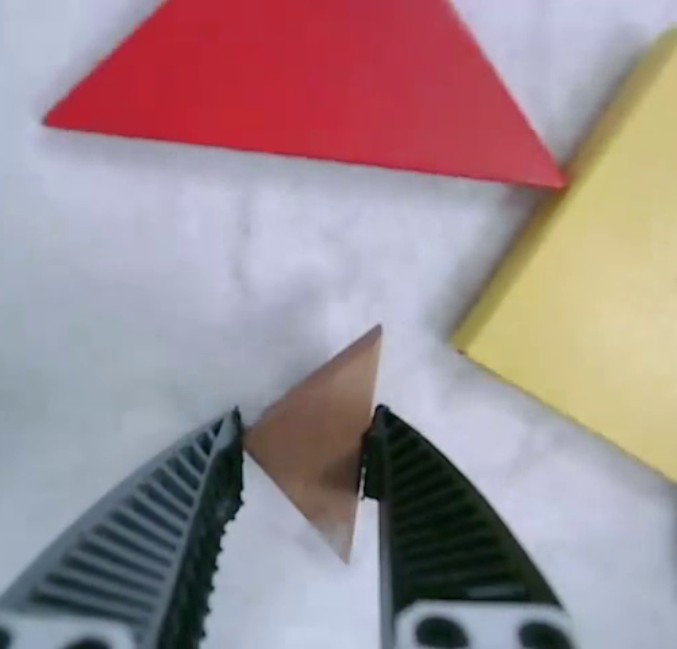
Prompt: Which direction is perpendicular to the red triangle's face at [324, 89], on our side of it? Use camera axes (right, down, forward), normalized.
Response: x=0.07, y=0.33, z=-0.94

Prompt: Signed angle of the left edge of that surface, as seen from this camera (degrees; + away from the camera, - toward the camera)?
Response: -3

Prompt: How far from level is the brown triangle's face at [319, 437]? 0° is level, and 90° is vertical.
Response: 4°

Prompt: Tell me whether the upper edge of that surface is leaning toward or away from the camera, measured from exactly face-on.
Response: toward

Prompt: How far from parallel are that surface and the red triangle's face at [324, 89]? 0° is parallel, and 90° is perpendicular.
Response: 6°

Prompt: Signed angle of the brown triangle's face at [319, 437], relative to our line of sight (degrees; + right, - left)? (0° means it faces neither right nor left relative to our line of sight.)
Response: 6

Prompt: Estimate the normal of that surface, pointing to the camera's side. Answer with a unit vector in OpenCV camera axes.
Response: x=0.13, y=0.25, z=-0.96

